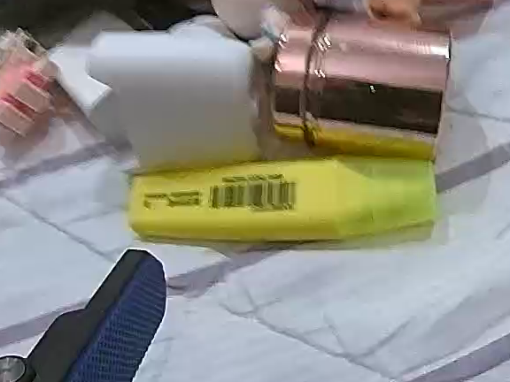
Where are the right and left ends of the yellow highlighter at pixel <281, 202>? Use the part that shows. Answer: <435, 189> and <128, 210>
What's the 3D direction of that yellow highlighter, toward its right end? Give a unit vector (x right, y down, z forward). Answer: [0.94, -0.07, -0.33]
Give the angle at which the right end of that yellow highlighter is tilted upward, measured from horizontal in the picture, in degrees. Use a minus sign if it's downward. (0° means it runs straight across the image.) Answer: 4
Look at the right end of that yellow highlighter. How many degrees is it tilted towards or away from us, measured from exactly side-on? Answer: 18 degrees towards.
